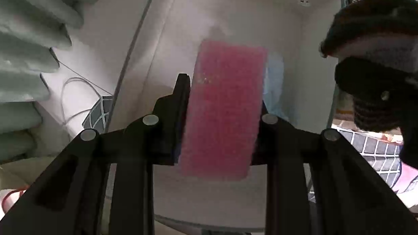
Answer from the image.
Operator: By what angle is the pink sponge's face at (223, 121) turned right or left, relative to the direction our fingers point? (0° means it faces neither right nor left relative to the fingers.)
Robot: 1° left.
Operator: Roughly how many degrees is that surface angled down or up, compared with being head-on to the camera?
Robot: 1° up.
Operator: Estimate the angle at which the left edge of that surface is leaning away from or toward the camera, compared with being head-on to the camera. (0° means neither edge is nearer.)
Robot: 4° toward.
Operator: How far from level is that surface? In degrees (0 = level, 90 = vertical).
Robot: 13°.
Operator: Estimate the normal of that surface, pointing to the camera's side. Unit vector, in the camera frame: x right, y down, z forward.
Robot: x=0.00, y=-0.04, z=-1.00
